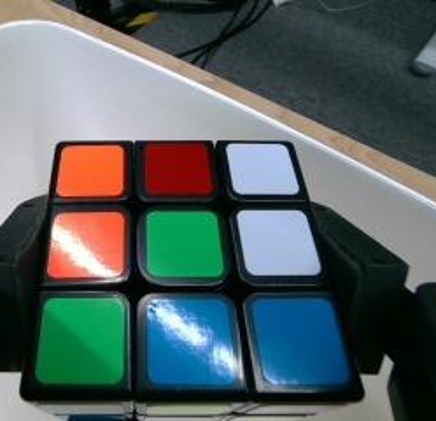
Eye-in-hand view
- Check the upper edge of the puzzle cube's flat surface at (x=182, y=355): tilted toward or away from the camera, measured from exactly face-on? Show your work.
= Normal (right, down, forward): (0.14, -0.60, -0.79)
Result: Away from the camera.
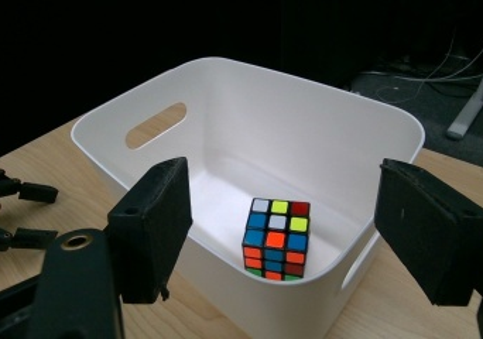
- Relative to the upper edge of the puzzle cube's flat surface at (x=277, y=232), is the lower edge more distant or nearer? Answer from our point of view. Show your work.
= Normal (right, down, forward): (-0.09, -0.73, -0.67)
Result: Nearer.
